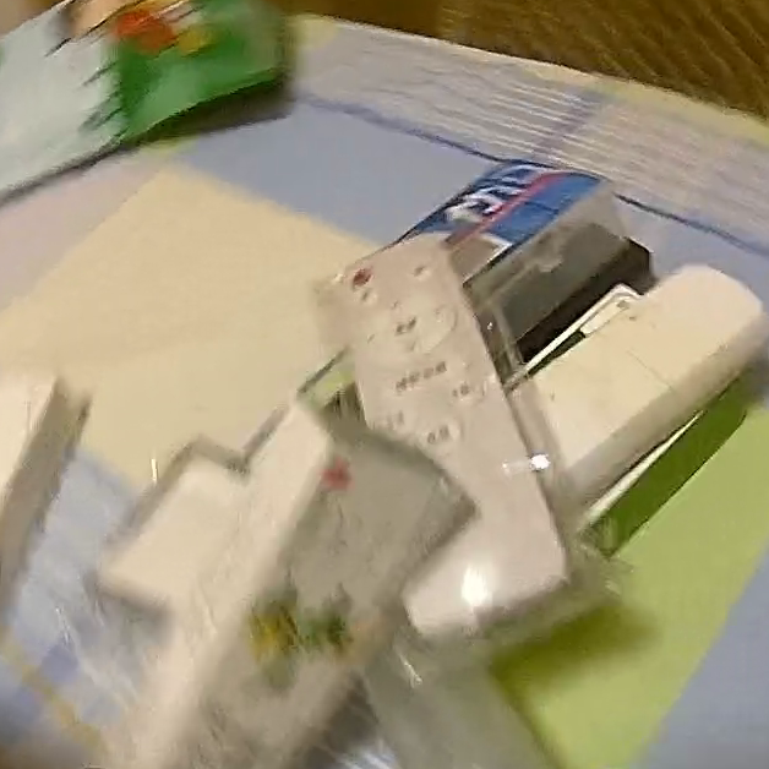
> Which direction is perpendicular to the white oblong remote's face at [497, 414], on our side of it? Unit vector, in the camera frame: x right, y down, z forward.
(-0.32, -0.68, -0.66)
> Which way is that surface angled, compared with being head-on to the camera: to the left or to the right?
Left
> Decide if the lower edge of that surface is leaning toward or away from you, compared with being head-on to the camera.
Toward
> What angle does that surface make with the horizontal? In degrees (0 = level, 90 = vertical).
9°
